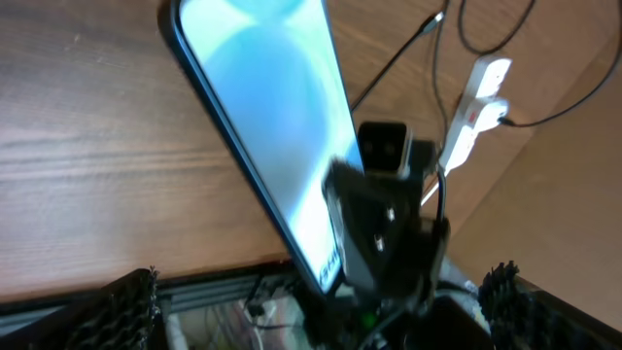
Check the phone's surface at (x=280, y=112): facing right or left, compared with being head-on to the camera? Right
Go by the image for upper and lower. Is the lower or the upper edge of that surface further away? Lower
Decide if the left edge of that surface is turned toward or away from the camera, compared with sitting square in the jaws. Toward
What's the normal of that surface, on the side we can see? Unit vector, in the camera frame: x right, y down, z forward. x=0.78, y=0.25, z=-0.57
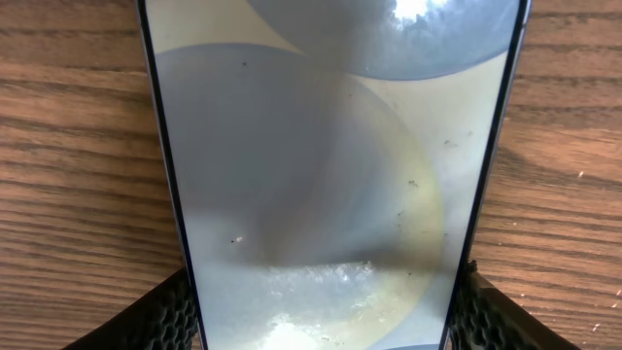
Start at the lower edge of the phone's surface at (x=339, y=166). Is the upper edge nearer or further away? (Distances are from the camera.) Nearer
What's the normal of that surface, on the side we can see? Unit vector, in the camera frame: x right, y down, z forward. x=-0.01, y=0.35, z=-0.94
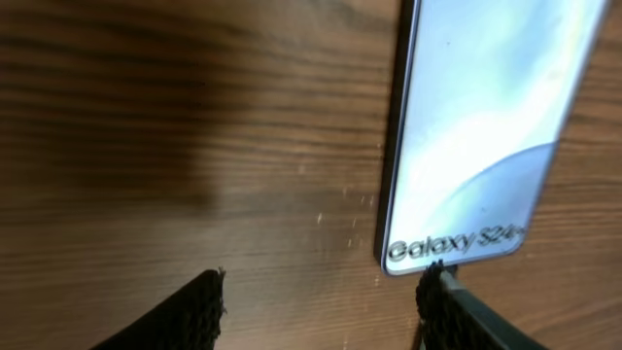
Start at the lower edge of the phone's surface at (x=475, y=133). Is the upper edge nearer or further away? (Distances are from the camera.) Nearer
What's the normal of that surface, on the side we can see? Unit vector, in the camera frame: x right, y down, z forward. x=0.25, y=0.38, z=-0.89
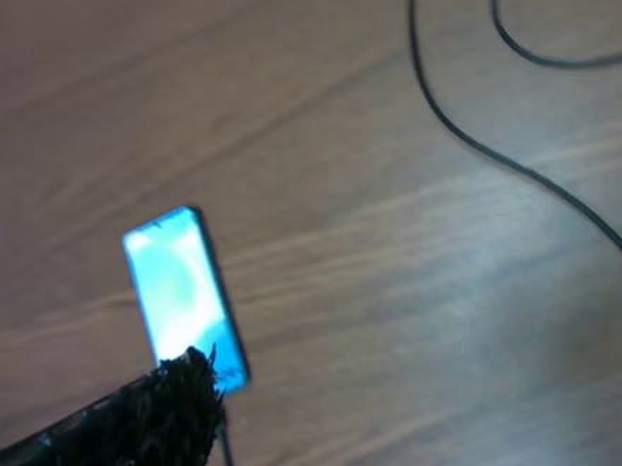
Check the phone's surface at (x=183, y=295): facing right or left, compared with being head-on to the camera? Left
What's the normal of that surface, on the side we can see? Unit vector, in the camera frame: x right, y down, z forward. x=-0.47, y=-0.06, z=-0.88
